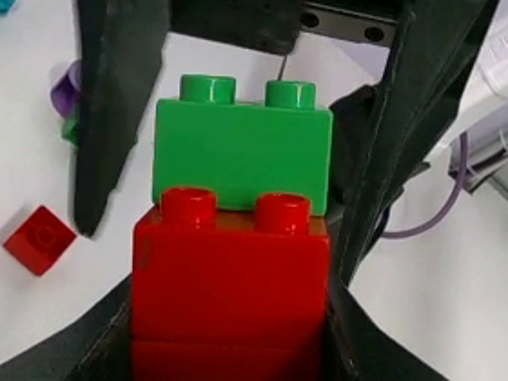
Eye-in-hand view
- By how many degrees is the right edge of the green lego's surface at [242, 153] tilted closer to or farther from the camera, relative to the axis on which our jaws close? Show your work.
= Normal (right, down, forward): [0.05, 0.11, -0.99]
Line between the fingertips: [1.00, 0.01, -0.02]
Result: Farther from the camera by 4 degrees
